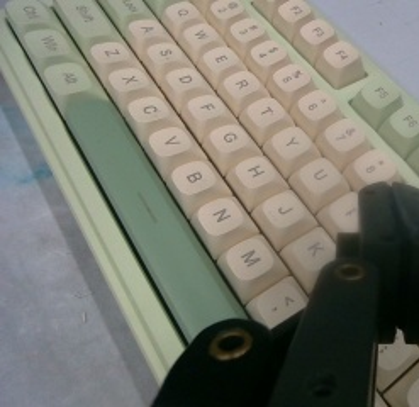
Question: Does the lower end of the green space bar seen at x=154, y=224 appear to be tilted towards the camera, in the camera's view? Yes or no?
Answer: Yes

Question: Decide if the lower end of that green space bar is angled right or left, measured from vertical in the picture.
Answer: Right

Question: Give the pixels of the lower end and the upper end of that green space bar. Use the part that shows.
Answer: x=220, y=334 and x=79, y=98

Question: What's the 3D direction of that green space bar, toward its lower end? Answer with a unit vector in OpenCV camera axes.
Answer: x=0.45, y=0.71, z=-0.54

